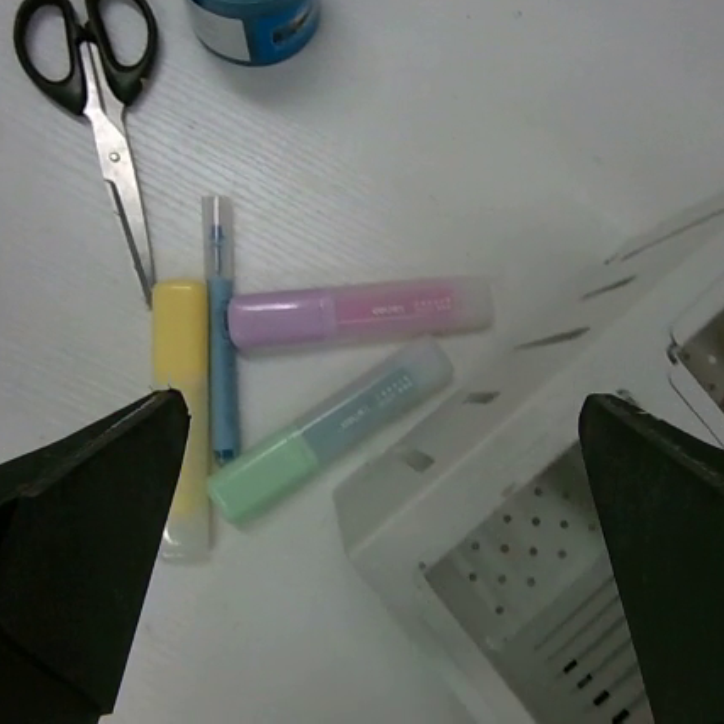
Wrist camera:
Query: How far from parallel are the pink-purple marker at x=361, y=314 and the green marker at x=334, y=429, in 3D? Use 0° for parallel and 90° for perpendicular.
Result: 27 deg
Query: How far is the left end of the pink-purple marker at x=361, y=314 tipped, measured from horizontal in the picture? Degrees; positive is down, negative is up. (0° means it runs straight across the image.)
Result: 6
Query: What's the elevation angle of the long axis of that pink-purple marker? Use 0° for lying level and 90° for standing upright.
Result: 3 deg
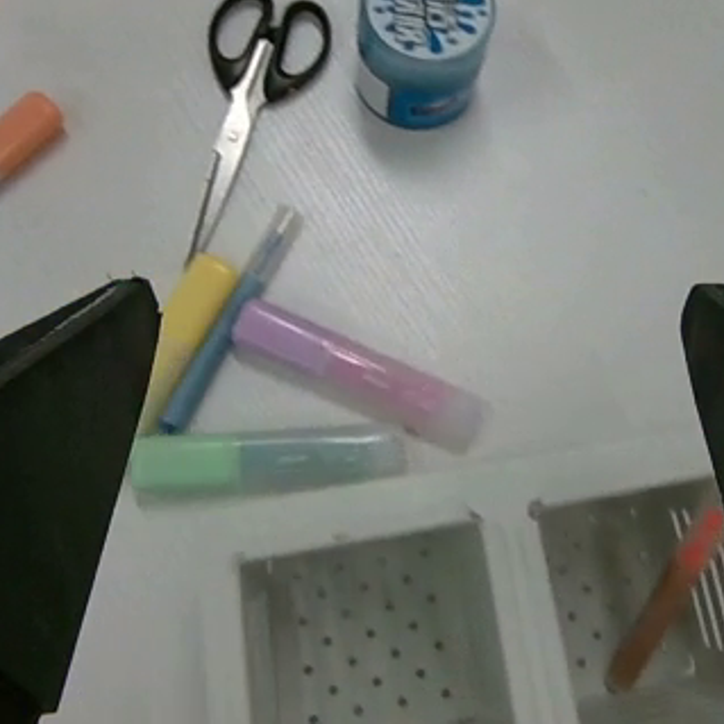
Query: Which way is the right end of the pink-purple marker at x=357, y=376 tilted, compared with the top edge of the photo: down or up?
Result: down
